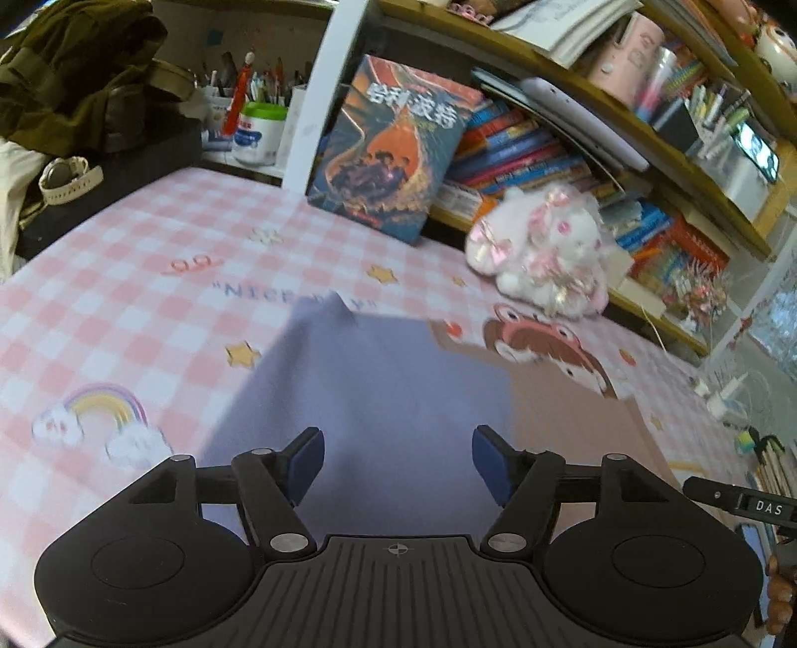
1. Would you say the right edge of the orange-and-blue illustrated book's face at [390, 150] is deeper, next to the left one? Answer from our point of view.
no
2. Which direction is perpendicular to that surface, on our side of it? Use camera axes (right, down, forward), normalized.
x=-0.15, y=0.34, z=-0.93
